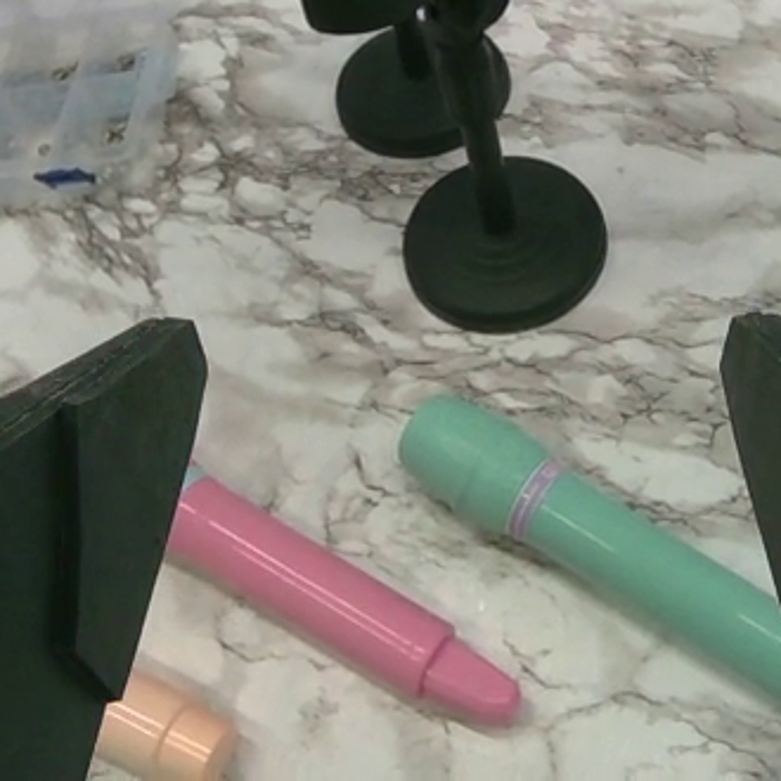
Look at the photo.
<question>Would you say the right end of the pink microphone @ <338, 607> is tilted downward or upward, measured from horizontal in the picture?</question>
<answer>downward</answer>
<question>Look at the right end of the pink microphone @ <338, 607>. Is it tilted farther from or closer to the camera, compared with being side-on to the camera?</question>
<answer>closer to the camera</answer>
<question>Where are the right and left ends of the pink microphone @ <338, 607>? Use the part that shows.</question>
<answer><516, 715> and <166, 501></answer>
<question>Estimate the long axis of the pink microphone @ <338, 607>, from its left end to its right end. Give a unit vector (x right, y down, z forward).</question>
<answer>(0.83, 0.42, -0.36)</answer>
